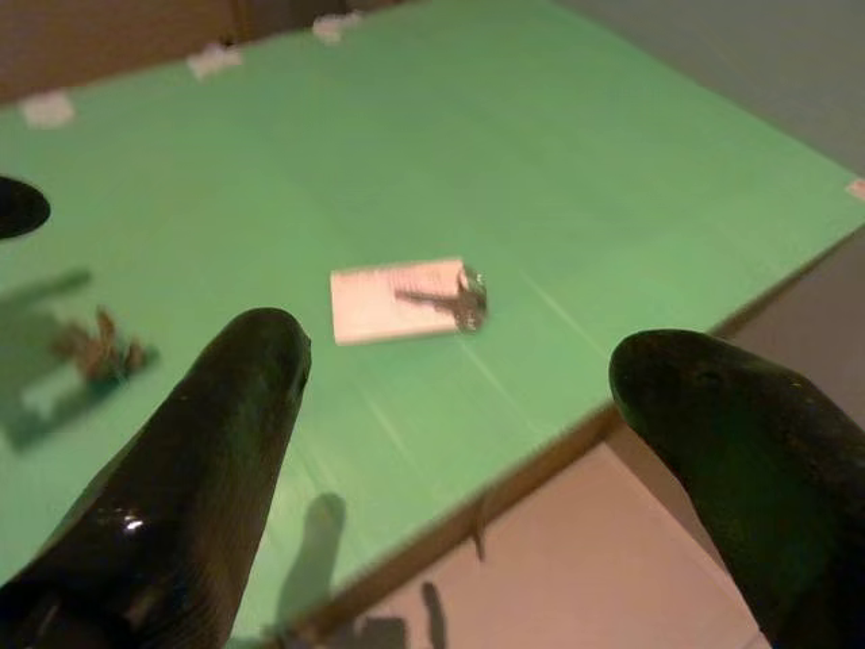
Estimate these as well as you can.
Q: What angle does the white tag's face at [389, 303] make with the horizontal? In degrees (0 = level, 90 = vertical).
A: 1 deg
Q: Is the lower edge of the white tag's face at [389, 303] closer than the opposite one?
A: yes
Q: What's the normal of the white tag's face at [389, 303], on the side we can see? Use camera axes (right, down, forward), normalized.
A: x=0.01, y=-0.64, z=-0.77
